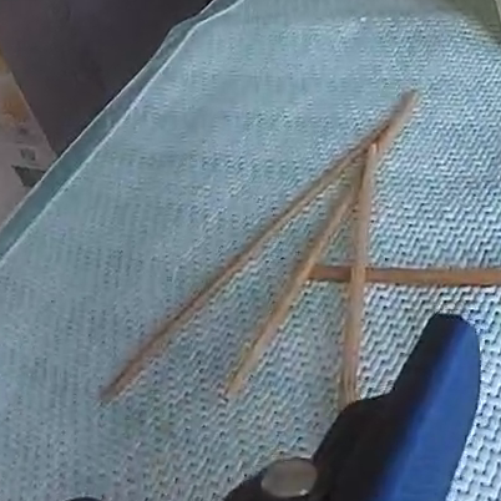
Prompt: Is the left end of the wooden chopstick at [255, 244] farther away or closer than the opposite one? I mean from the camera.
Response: closer

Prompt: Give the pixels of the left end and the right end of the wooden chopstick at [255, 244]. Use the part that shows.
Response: [101, 399] and [419, 96]

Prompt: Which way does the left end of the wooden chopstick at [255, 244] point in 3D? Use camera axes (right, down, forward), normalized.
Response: [-0.72, 0.66, -0.21]

